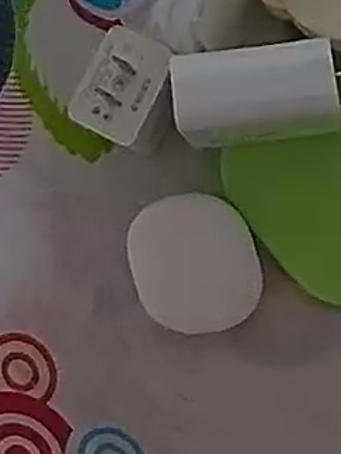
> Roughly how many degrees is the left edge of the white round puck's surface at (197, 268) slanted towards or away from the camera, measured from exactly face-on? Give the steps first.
Normal (right, down, forward): [-0.13, -0.03, -0.99]
Result: Away by 6 degrees
